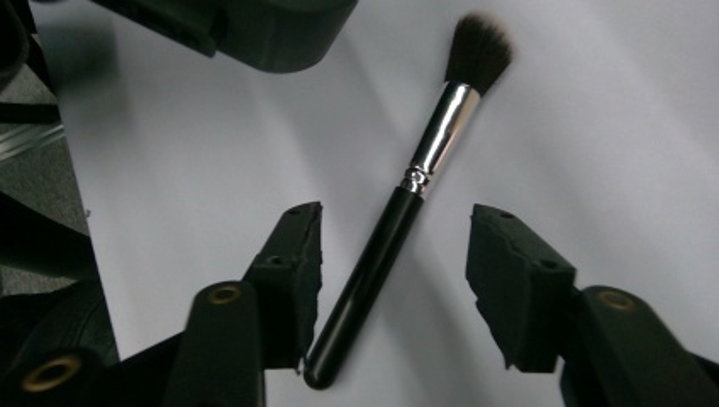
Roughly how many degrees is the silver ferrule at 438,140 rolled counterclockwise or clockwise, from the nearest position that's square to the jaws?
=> 30° CW
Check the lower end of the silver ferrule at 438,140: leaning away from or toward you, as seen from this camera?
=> Toward
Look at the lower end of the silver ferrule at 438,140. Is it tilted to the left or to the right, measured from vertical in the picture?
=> Left
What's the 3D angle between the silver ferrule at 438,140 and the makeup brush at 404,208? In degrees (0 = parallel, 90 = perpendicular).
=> 1°
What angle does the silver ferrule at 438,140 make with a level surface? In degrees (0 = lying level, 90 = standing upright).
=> 0°
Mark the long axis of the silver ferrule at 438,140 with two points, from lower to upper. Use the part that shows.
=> 412,192 and 466,85
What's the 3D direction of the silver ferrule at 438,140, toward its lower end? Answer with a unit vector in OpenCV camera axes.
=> x=-0.46, y=0.88, z=-0.15
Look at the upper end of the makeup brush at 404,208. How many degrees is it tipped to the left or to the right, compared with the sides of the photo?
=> 27° right
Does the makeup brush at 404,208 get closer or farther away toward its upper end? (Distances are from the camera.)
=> Farther away
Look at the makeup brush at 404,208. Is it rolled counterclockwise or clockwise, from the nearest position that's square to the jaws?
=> CW
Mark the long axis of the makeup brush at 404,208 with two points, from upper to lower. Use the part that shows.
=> 498,22 and 312,387
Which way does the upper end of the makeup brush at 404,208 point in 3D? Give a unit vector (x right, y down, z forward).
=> x=0.46, y=-0.87, z=0.16
